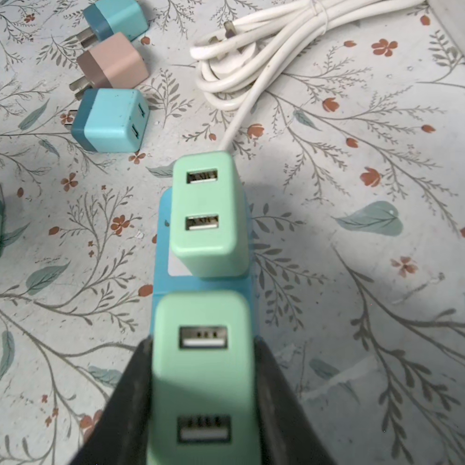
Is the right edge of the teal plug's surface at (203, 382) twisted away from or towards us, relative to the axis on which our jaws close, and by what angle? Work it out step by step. Normal (right, down, forward): [0.05, -0.29, -0.96]
Line between the fingertips: [1.00, -0.01, 0.10]
Result: 2 deg towards us
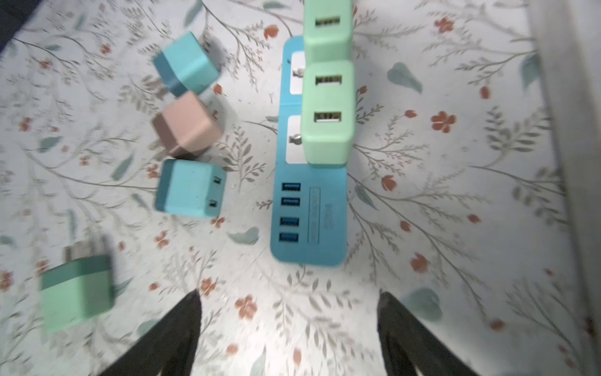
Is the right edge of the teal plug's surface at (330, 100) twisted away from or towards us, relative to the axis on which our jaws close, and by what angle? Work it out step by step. Normal (right, down, forward): [-0.11, -0.20, -0.97]
Line between the fingertips: [1.00, 0.00, 0.06]
Result: 10 deg towards us
